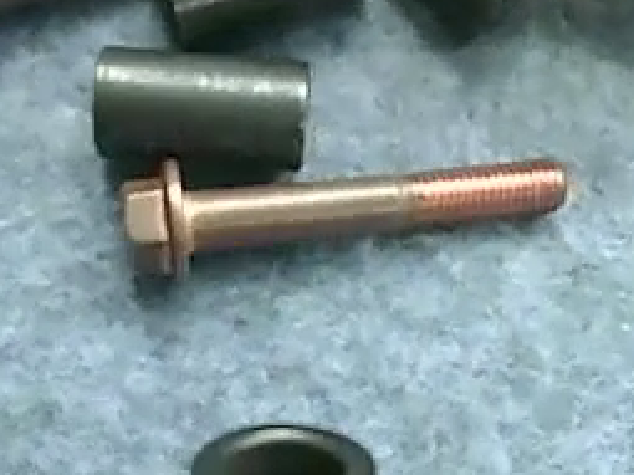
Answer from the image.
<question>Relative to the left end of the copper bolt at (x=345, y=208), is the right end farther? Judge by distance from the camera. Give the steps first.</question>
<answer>Ends: right (x=566, y=184); left (x=125, y=230)
Axis, left to right (right, down, forward): (0.97, -0.11, 0.20)
Result: yes</answer>
